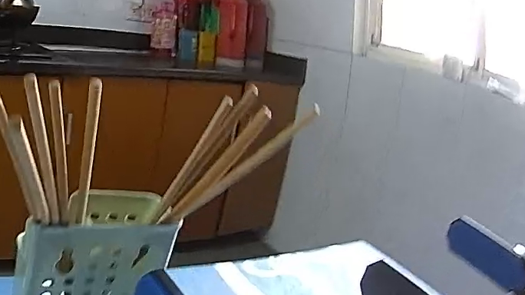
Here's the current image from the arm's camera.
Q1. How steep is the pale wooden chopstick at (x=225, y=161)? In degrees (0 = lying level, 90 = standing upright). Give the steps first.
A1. Ends: upper (x=270, y=109); lower (x=177, y=211)
Axis, lower to upper (right, down, forward): x=0.69, y=-0.72, z=-0.10
Up: x=0.21, y=-0.96, z=-0.20
Result: 58°

